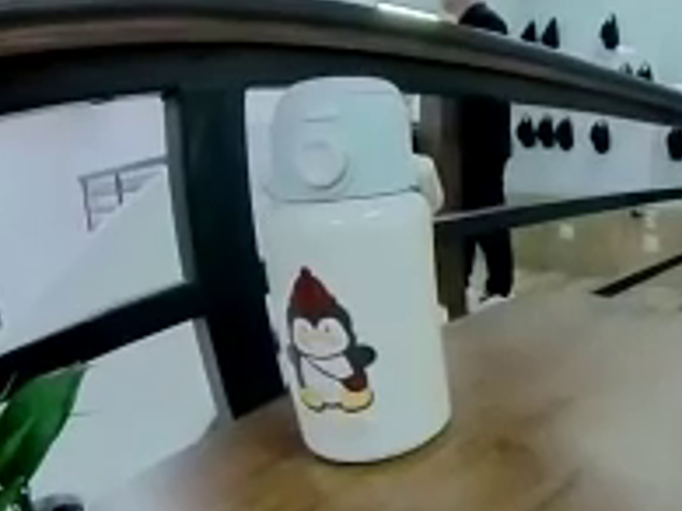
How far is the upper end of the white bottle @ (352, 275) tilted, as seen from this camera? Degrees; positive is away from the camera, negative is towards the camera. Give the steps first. Ends: upper (345, 81); lower (380, 459)
Axis, lower to upper (right, down, forward): x=-0.09, y=-0.99, z=-0.10
Result: -9
